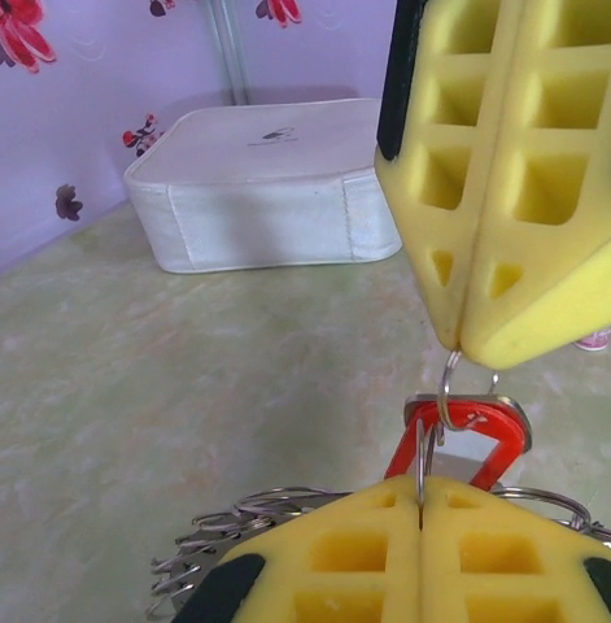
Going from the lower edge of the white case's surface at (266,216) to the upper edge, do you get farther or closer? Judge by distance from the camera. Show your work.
Normal (right, down, forward): x=-0.13, y=0.59, z=-0.80
Result: closer
